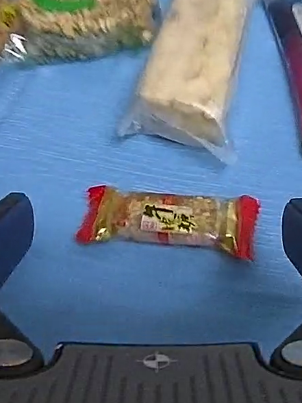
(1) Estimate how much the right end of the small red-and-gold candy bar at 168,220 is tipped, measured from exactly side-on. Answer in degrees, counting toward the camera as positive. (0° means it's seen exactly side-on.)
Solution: 6
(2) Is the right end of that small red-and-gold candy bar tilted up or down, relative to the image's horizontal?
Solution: Down.
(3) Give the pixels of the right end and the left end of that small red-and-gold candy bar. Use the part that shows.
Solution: 257,232 and 79,206
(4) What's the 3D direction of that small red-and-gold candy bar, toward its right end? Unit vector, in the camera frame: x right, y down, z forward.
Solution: x=0.98, y=0.14, z=-0.15
